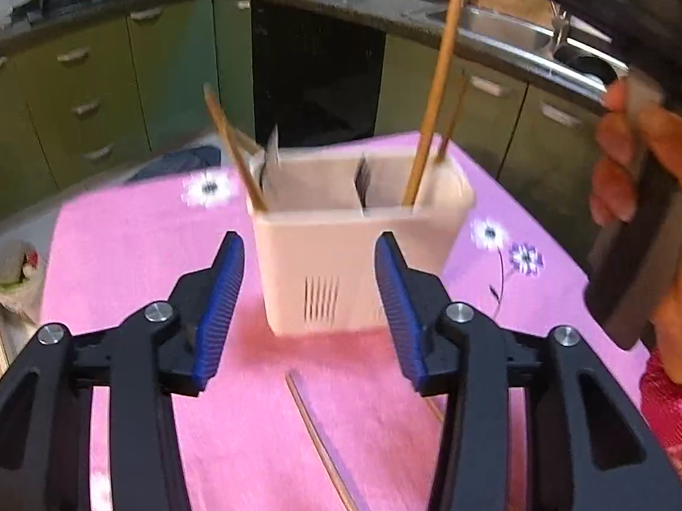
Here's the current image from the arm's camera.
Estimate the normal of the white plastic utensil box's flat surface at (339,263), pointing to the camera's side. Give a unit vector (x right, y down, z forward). x=0.14, y=0.80, z=-0.58
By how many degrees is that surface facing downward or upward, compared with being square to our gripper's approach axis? 22° down
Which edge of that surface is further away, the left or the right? right
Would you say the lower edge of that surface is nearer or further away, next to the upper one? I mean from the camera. further away
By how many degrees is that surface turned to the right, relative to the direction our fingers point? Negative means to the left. 4
